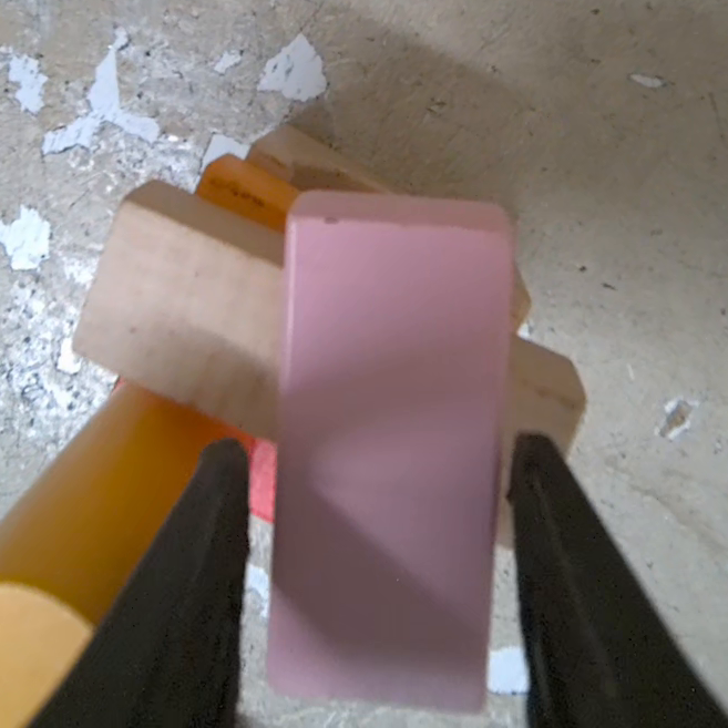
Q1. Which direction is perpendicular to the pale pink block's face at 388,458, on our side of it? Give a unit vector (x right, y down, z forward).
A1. [-0.03, 0.28, -0.96]

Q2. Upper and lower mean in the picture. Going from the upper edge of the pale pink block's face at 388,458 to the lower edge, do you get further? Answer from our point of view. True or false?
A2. true

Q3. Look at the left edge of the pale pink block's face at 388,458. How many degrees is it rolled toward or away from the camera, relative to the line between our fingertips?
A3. away from the camera by 2°

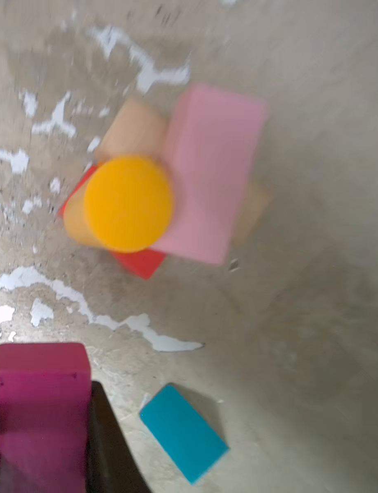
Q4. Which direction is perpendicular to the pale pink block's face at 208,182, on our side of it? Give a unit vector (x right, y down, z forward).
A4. [0.48, 0.04, -0.88]

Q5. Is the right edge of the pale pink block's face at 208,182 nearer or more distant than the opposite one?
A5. more distant

